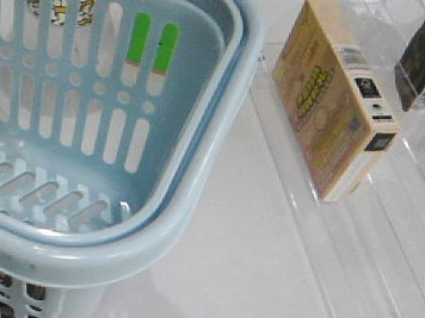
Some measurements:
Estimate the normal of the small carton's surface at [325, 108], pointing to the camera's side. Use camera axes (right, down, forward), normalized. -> (-0.93, 0.00, -0.36)
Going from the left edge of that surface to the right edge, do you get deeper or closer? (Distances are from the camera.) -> closer
